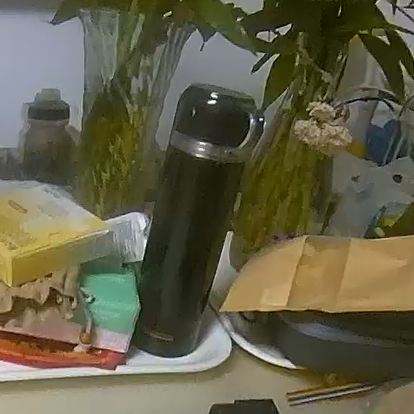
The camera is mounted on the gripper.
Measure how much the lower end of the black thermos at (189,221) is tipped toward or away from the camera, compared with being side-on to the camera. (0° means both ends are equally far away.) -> 23 deg away
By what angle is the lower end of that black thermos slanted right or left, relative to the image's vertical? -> 13 deg left
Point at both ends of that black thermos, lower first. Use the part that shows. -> (159,357) and (220,87)
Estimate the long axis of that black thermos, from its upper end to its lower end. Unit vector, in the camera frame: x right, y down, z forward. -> x=-0.22, y=0.92, z=0.33
